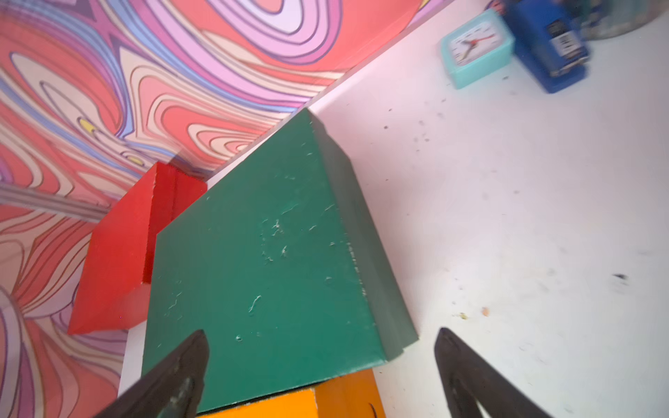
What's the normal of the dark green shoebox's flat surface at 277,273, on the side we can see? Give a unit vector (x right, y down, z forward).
x=-0.50, y=-0.33, z=-0.80
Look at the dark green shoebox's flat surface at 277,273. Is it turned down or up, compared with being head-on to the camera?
Up.
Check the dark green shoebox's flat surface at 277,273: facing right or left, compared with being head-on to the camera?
Left.
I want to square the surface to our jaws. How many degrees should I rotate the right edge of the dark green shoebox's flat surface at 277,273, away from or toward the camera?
Turn it 32 deg away from the camera.
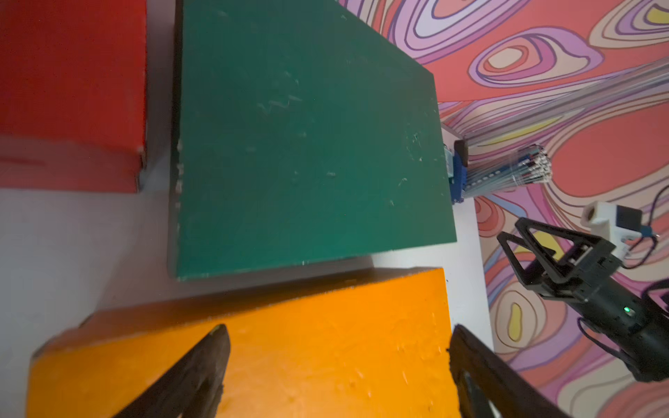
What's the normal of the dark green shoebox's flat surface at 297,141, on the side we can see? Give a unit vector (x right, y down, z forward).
x=0.62, y=-0.15, z=-0.77
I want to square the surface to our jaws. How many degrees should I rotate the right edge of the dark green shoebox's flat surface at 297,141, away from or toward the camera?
Turn it 39 deg toward the camera.
